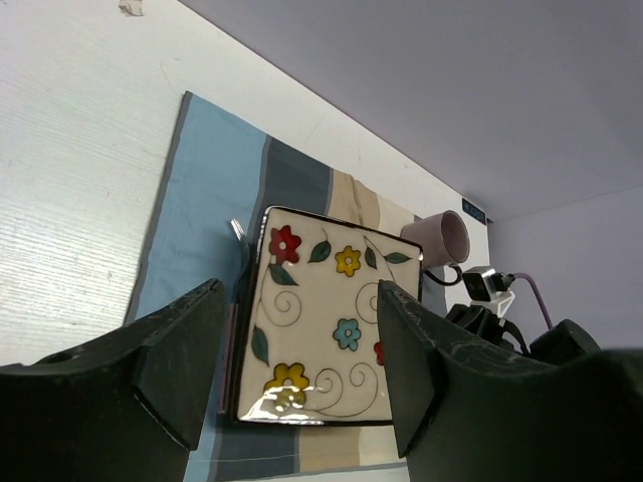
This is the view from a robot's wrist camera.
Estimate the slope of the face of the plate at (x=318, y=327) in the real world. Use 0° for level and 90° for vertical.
12°

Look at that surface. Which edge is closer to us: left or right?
Left

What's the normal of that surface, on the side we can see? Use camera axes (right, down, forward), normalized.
[0.53, -0.10, -0.84]

